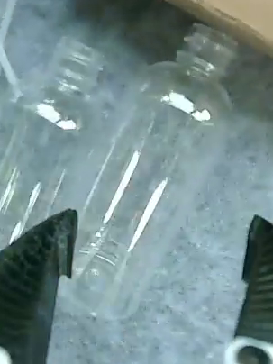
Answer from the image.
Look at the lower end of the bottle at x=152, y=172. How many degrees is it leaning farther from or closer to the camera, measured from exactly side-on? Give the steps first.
Ends: lower x=87, y=316; upper x=216, y=30
Axis, upper to lower (right, down, forward): (-0.39, 0.88, 0.27)
Result: 16 degrees farther from the camera
